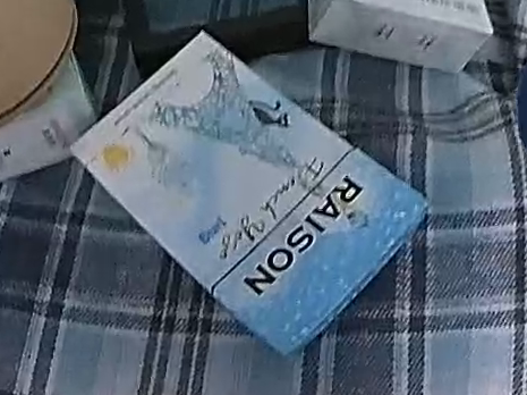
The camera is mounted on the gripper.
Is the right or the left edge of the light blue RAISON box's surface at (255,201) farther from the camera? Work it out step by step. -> Normal (right, down, forward): (-0.14, -0.31, -0.94)
Result: The left edge.
